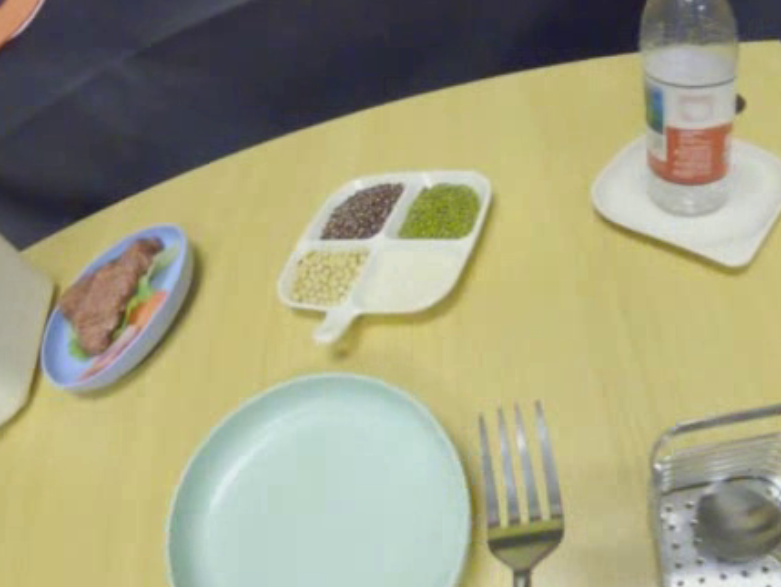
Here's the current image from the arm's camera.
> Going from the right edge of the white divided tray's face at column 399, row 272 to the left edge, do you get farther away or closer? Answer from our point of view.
farther away
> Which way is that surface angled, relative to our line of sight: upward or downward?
upward
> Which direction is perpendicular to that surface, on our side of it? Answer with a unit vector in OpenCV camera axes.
[-0.33, -0.62, -0.71]
